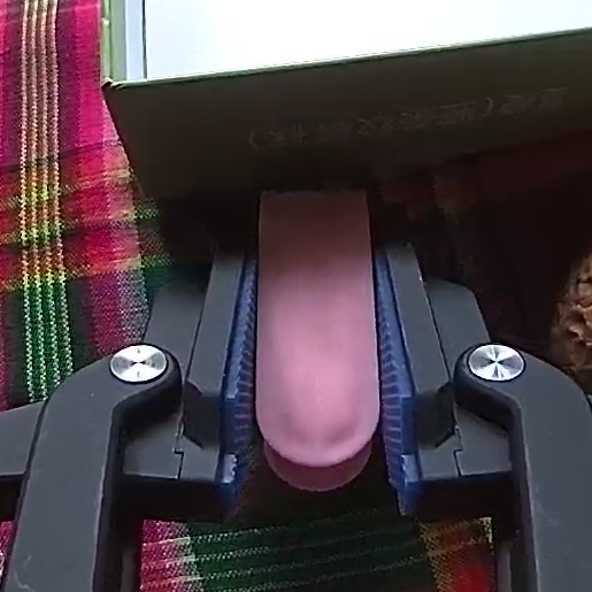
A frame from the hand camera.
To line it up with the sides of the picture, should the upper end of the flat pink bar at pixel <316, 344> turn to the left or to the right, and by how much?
turn it 1° to the right

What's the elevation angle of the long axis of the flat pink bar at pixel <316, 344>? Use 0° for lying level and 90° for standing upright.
7°

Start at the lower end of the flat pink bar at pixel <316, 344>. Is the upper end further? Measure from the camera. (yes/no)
yes

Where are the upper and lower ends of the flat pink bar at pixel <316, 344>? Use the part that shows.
<312, 192> and <319, 494>

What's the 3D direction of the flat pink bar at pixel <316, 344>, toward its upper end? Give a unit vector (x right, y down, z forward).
[0.00, -0.90, 0.43]

